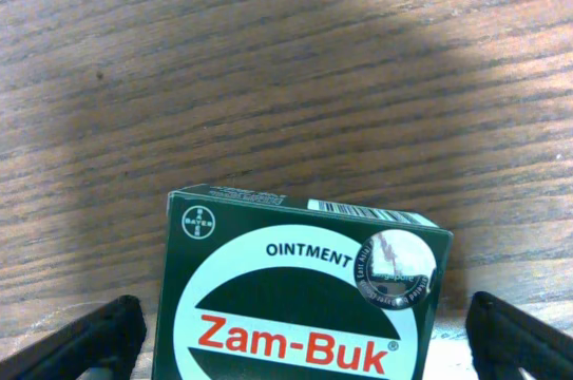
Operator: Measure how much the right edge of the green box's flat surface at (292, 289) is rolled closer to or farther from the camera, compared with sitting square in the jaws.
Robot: 2 degrees closer.
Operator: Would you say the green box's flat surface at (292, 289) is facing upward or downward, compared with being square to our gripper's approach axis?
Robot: Up.
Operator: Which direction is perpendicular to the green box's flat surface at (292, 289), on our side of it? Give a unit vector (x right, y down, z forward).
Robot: x=-0.07, y=0.06, z=-1.00
